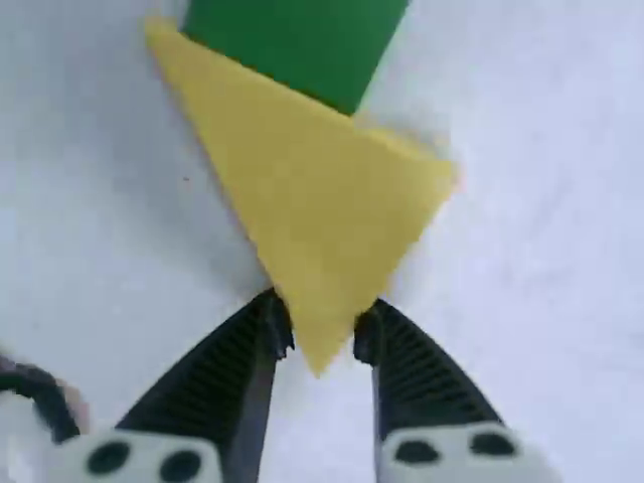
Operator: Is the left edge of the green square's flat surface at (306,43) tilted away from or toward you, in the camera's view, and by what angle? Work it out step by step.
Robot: Normal (right, down, forward): x=-0.13, y=0.51, z=-0.85
Result: 9° away
